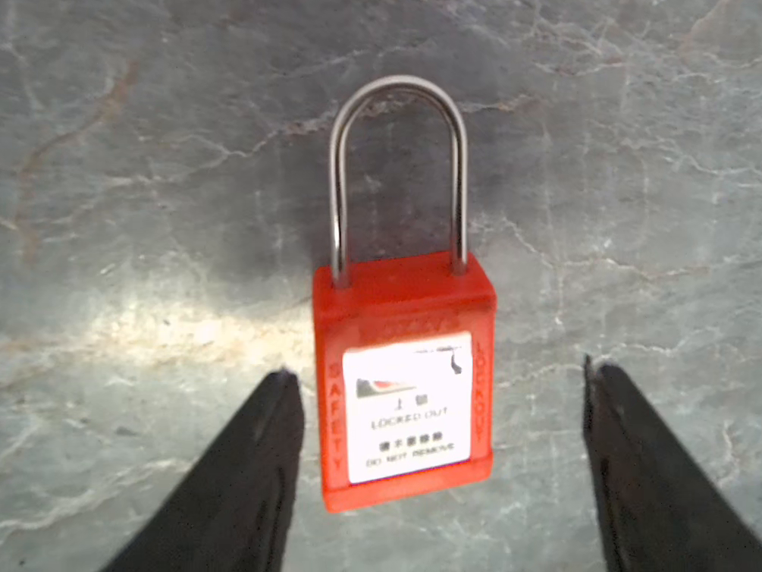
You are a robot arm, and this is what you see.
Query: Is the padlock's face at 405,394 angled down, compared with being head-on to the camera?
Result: yes
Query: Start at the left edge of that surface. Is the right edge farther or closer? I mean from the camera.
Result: farther
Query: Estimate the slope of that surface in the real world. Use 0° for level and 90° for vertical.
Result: 1°
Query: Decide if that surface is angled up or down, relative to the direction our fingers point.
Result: up
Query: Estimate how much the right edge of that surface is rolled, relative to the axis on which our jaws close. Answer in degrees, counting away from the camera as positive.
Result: 13
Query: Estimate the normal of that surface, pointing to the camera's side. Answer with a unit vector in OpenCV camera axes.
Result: x=0.14, y=0.49, z=-0.86
